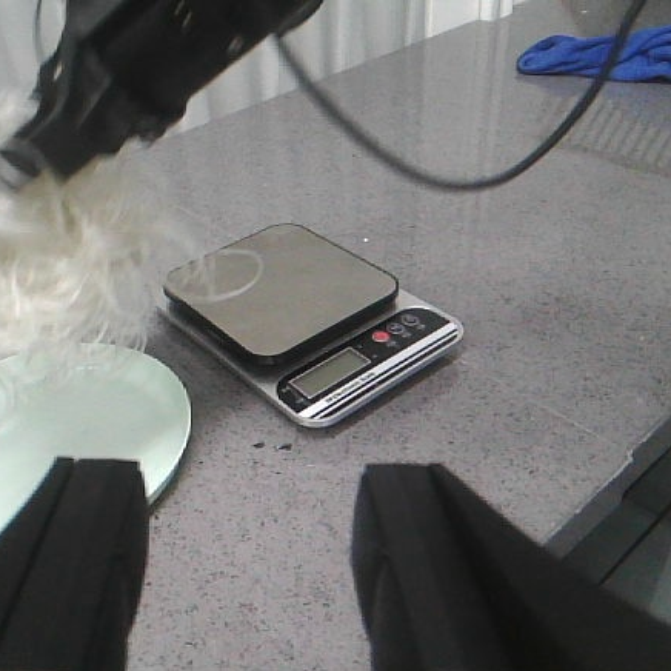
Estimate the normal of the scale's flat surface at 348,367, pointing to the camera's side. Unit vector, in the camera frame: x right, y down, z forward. [0.06, -0.74, -0.67]
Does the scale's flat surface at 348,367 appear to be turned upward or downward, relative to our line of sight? Up.
